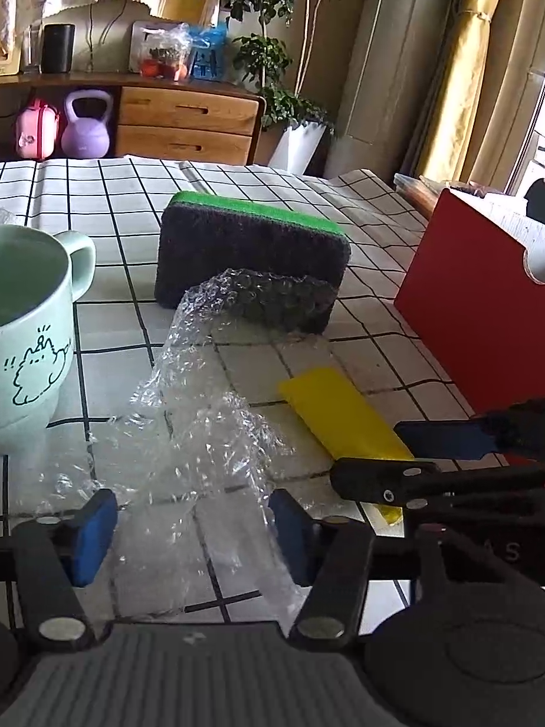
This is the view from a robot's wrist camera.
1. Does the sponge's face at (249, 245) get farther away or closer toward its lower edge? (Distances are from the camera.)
farther away
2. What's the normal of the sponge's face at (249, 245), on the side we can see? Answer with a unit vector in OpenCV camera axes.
(0.02, 0.56, -0.83)
